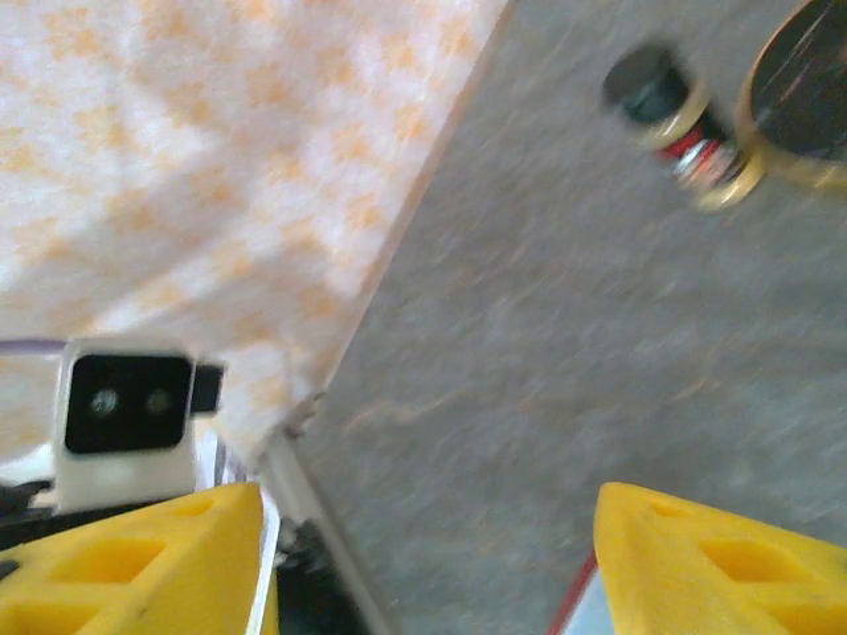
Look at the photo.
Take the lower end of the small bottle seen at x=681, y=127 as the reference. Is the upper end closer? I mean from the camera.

yes

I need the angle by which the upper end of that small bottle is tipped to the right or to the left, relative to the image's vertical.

left by 38°

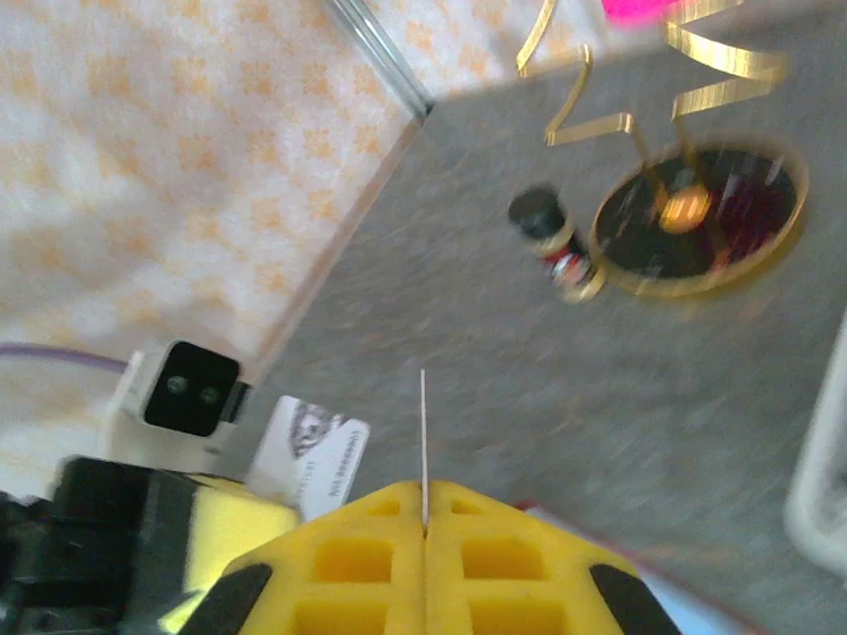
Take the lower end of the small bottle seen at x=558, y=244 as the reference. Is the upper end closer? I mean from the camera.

yes

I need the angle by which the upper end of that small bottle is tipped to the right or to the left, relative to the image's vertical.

left by 31°

